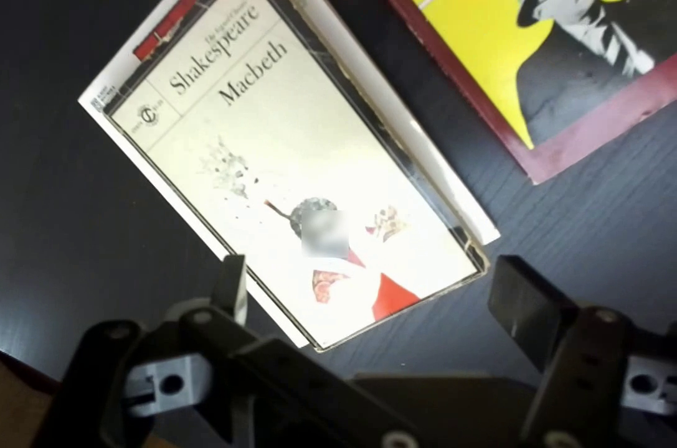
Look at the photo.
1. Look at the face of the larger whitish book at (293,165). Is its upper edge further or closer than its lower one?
Closer
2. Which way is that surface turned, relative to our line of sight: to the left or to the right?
To the left
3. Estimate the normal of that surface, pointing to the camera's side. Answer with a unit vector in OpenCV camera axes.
x=-0.10, y=0.39, z=-0.91
